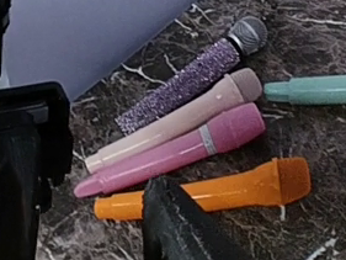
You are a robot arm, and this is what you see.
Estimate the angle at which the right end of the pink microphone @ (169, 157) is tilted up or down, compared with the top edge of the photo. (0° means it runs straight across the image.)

up by 21 degrees

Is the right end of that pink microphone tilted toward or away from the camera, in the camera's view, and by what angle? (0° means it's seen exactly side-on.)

toward by 9 degrees

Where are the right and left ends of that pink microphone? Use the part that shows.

(261, 116) and (73, 190)

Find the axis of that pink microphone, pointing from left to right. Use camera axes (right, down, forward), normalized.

(0.92, -0.36, -0.12)

